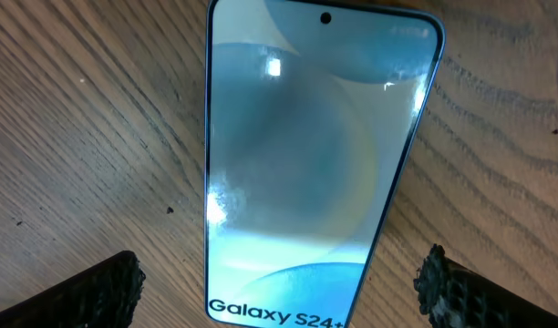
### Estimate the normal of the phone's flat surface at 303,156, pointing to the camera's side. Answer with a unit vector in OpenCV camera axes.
x=-0.10, y=0.44, z=-0.89

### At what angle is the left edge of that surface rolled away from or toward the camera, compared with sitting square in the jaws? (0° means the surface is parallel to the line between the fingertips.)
away by 4 degrees

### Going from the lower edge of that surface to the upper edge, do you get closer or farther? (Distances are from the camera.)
closer

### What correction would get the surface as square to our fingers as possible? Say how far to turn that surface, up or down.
0 degrees

